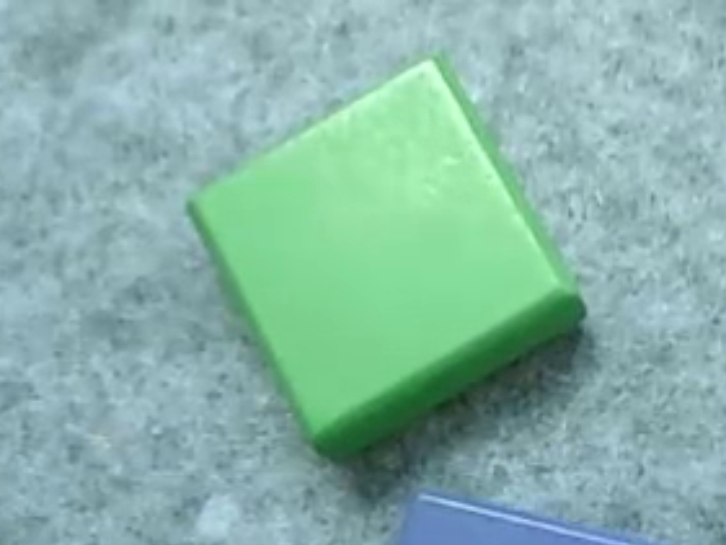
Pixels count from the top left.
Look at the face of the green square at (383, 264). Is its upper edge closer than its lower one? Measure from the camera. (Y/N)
N
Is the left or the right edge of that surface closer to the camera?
the right edge
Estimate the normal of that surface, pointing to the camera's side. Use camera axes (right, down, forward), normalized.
(-0.32, -0.38, -0.87)
